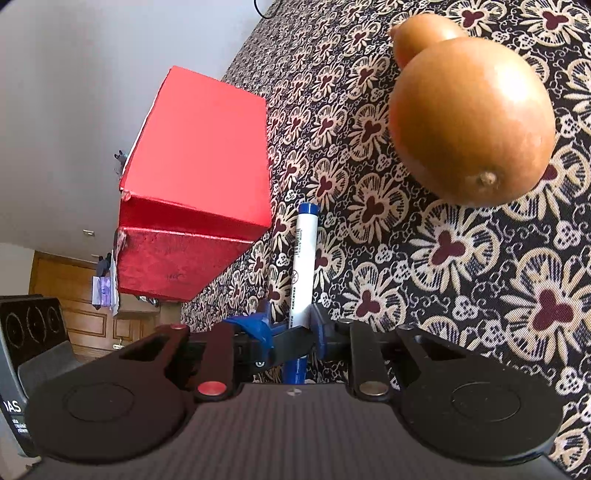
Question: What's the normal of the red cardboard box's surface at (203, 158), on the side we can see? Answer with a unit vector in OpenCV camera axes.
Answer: [0.57, -0.40, -0.71]

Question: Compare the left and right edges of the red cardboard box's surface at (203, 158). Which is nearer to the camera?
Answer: The left edge.

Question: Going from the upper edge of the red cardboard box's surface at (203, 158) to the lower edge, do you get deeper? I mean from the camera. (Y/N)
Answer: N

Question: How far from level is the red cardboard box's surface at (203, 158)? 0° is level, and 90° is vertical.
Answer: 89 degrees.

